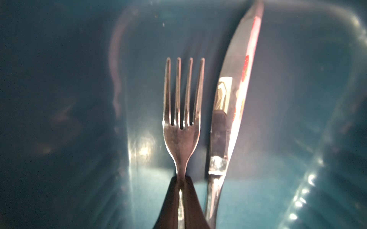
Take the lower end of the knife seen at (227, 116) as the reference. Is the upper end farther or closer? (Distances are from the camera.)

closer

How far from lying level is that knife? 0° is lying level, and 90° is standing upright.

0°

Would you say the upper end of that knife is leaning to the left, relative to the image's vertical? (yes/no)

no

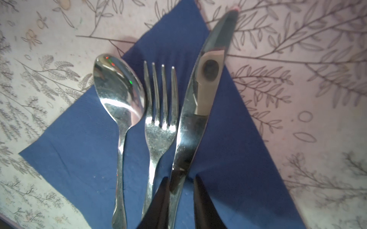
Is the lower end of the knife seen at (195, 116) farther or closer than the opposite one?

farther

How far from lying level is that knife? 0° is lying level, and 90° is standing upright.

0°

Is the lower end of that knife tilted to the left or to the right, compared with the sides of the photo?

to the left

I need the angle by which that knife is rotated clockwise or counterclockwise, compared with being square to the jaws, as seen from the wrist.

14° clockwise

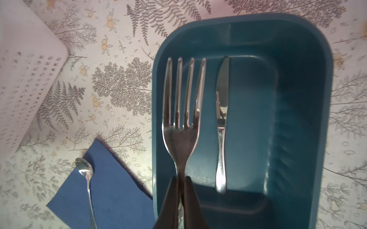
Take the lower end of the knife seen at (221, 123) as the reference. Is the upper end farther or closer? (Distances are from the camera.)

closer

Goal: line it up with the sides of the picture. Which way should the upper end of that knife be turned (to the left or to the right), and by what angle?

turn it 1° to the left

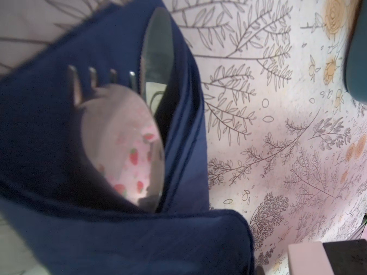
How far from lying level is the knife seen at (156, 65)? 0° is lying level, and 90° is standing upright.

1°

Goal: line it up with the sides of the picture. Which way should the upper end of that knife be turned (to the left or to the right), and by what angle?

turn it 8° to the left

